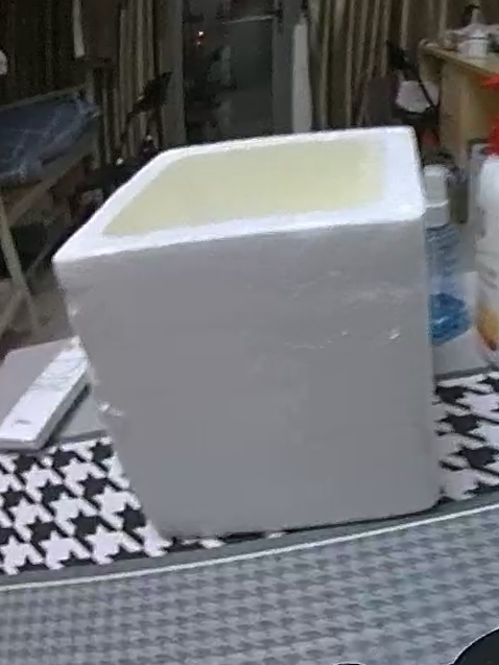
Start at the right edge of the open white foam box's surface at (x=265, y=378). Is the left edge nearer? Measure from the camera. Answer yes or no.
No.
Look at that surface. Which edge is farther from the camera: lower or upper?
Lower.
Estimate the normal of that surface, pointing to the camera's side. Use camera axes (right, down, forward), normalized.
x=-0.16, y=0.49, z=-0.86
